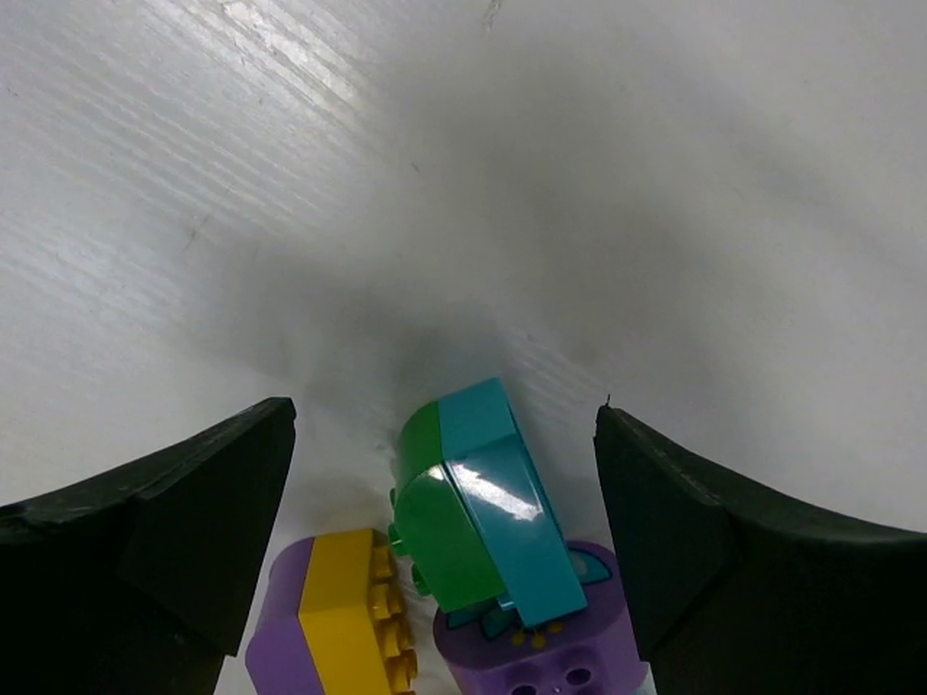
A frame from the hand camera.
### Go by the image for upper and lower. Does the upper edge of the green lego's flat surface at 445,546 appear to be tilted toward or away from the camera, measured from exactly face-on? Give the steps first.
Normal (right, down, forward): (0.03, 0.36, -0.93)
Result: toward the camera

